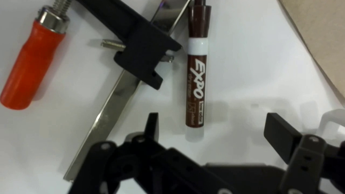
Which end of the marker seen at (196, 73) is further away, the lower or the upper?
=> Lower
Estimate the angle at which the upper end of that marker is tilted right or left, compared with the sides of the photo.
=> Right by 2 degrees
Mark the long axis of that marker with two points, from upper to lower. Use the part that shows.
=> (199, 0) and (193, 141)
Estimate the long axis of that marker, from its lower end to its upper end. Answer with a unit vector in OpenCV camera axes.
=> [0.01, -0.97, -0.25]
